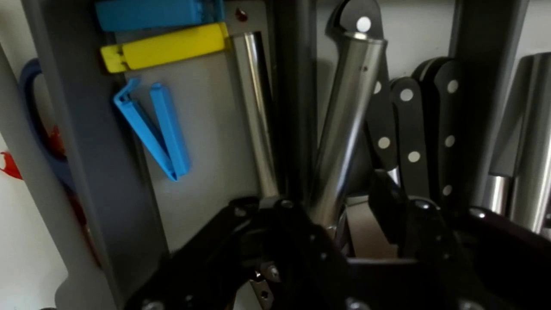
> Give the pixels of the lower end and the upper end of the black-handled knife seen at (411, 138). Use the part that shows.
(418, 198) and (404, 77)
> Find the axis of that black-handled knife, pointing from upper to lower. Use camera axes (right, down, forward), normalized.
(0.23, 0.93, 0.30)
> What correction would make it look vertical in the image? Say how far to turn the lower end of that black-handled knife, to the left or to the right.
turn it 6 degrees to the left
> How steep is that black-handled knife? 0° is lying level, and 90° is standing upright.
5 degrees
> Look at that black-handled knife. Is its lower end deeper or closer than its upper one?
deeper
